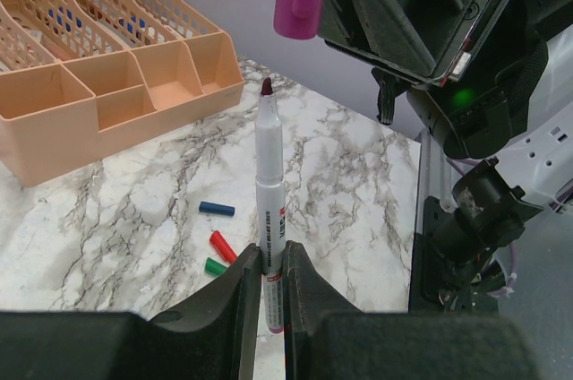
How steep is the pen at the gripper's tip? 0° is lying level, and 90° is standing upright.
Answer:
70 deg
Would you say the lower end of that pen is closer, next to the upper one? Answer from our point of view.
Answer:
nope
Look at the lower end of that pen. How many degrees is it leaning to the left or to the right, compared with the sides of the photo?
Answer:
to the right by 2 deg
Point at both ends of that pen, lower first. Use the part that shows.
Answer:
(275, 333) and (267, 78)
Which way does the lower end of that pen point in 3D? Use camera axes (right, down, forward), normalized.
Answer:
x=0.00, y=0.80, z=0.61
